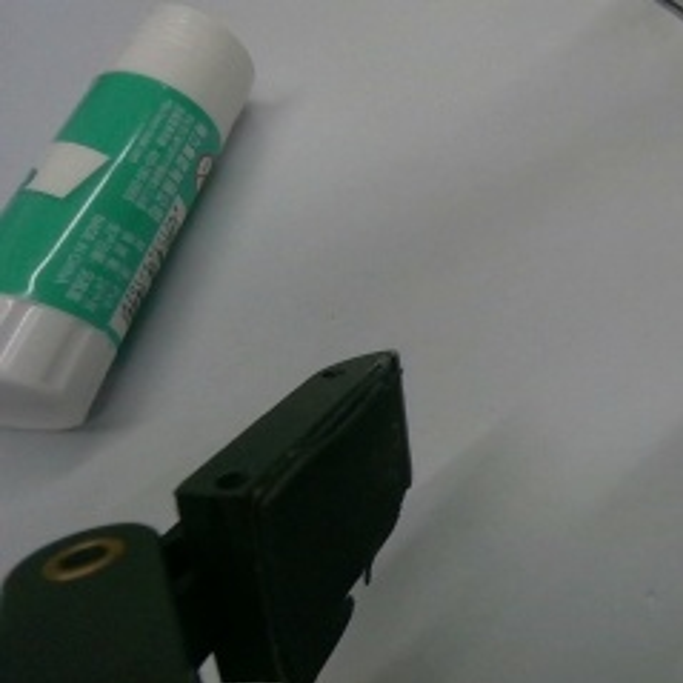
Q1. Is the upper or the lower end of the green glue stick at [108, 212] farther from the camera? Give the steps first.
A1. Ends: upper [206, 14]; lower [1, 425]
Axis, lower to upper (right, down, forward): x=0.19, y=-0.88, z=0.44
Result: Upper.

